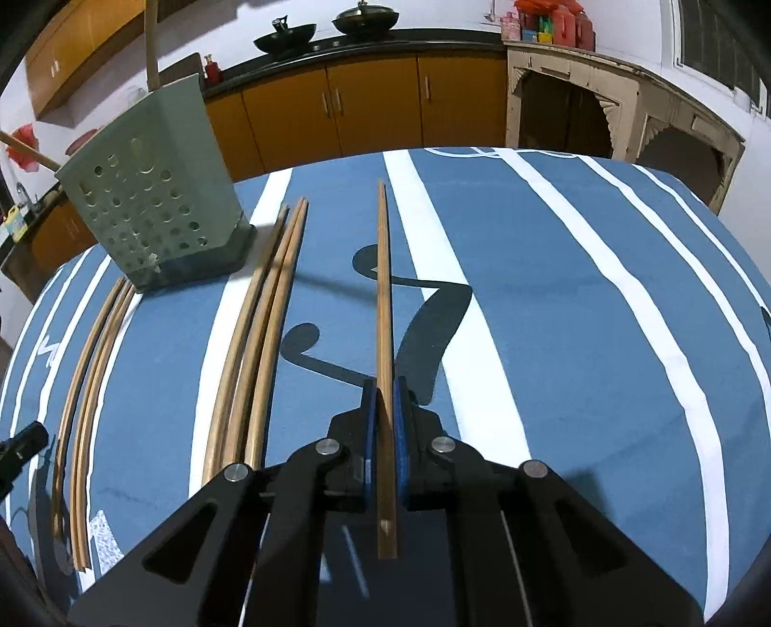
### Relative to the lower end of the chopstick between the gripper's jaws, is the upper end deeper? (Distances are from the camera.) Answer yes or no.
Yes

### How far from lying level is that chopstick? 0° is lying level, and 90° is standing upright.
1°

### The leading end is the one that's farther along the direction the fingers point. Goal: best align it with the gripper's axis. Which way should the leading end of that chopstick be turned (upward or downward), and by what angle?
Turn it 35° downward

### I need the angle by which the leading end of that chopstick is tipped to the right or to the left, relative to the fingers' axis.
1° to the left

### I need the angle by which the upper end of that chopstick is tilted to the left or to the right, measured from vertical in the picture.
1° to the left

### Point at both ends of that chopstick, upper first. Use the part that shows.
column 382, row 180 and column 387, row 558

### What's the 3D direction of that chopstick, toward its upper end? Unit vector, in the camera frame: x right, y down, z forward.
[-0.01, -0.77, 0.64]

